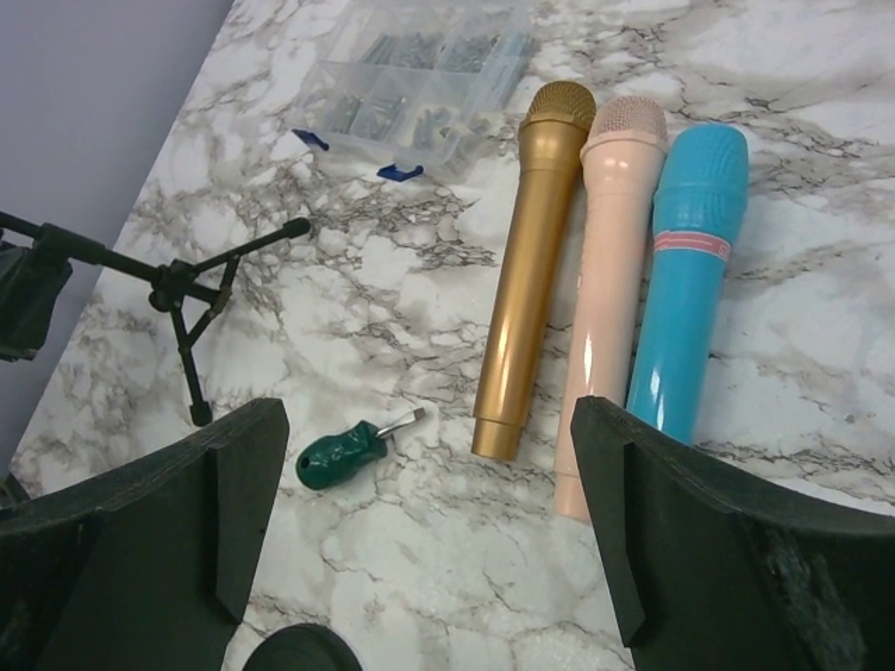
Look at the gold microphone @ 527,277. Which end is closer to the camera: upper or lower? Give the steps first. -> Ends: upper 565,81; lower 491,458
Axis, lower to upper (right, down, forward): x=0.21, y=-0.97, z=0.14
Result: The lower end.
